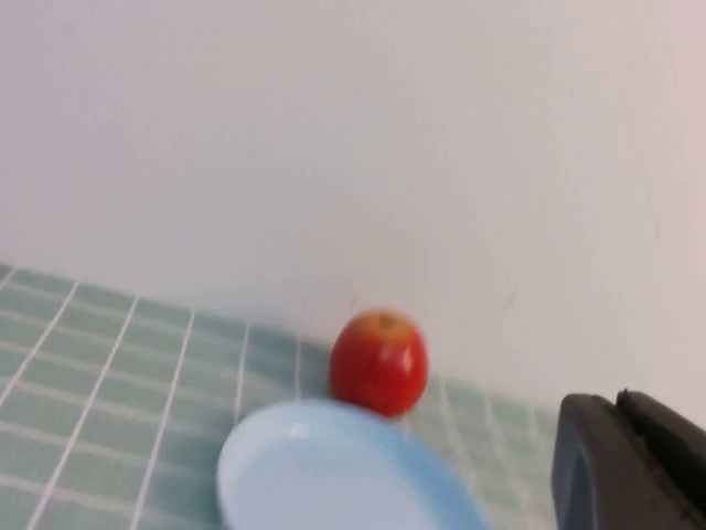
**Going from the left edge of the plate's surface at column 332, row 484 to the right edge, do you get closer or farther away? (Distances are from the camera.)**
farther away

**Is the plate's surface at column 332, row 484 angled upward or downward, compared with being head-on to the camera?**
up

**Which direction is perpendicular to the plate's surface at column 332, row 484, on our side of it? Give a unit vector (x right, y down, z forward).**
[0.38, -0.84, -0.38]

